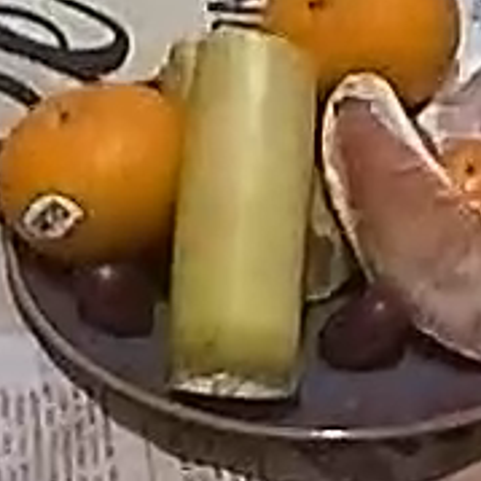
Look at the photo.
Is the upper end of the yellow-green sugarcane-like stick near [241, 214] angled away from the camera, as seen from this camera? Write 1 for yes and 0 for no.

1

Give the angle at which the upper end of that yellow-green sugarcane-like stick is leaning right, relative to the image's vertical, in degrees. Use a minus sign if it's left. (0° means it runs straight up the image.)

4

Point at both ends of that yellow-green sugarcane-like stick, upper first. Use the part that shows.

[255, 25] and [227, 401]

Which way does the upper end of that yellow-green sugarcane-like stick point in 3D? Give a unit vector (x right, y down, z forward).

(0.07, -0.96, 0.28)

